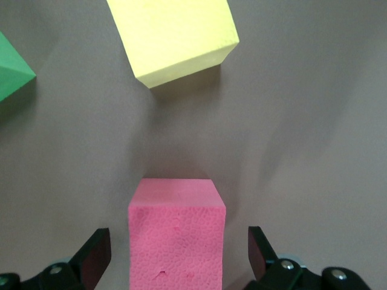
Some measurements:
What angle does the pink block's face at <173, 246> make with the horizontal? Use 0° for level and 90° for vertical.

1°

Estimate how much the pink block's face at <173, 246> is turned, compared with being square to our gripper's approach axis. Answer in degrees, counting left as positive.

-4

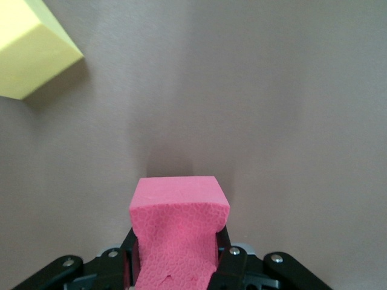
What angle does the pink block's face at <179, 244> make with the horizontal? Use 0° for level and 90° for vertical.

3°

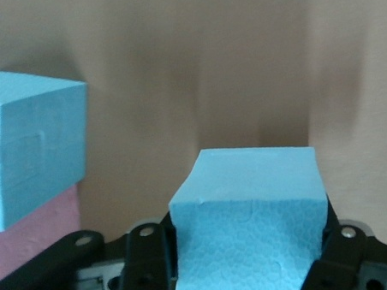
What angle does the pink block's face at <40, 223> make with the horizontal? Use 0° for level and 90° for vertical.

83°

